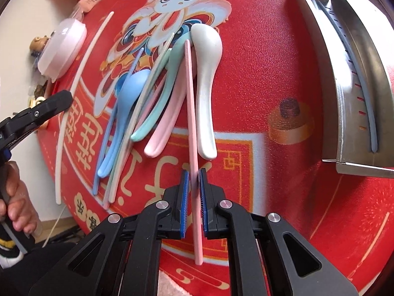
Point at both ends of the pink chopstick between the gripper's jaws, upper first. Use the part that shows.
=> (187, 39) and (199, 265)
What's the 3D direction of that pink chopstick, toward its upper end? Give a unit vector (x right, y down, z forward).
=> [-0.05, -1.00, 0.08]
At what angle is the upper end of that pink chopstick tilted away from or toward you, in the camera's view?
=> 5° away from me
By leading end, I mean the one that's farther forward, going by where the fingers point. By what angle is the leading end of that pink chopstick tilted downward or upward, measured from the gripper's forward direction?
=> 67° upward
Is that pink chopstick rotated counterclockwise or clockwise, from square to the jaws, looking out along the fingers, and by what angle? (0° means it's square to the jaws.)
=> 3° counterclockwise
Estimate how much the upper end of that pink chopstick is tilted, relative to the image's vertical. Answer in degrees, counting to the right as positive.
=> -3
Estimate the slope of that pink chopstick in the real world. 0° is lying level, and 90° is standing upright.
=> 0°
